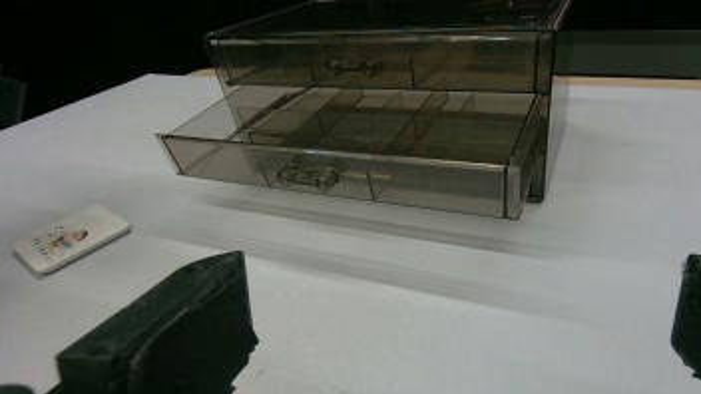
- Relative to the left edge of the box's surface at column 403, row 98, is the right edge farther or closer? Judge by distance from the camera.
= closer
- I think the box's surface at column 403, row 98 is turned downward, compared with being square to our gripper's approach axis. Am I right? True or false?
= true
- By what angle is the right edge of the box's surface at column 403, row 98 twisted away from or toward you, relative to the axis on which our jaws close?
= 22 deg toward me
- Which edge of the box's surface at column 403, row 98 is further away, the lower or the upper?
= the lower edge
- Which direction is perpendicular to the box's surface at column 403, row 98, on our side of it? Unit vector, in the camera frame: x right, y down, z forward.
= (-0.49, 0.48, -0.72)
